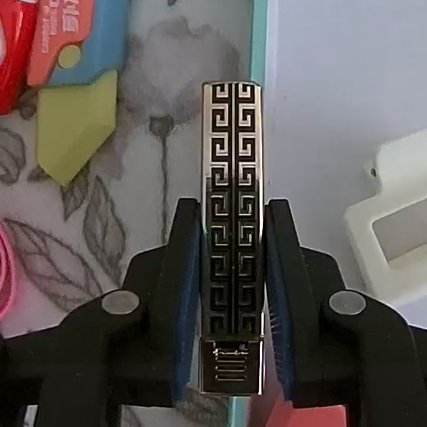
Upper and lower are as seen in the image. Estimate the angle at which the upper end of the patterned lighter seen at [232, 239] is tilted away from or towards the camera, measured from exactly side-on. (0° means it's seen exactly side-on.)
Towards by 6°.
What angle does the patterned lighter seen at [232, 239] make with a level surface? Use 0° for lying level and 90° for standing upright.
7°.
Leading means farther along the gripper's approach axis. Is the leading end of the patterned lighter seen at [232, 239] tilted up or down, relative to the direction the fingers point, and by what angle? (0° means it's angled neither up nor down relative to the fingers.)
Up by 63°.
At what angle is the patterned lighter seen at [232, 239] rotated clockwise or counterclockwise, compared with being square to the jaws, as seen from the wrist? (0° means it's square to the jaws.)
Clockwise by 1°.
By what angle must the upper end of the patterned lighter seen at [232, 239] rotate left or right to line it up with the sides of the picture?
Turn it left by 1°.
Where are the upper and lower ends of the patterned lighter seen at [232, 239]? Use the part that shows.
[233, 80] and [230, 395]
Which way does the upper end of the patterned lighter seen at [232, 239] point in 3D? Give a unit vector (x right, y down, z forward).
[0.01, -1.00, -0.05]
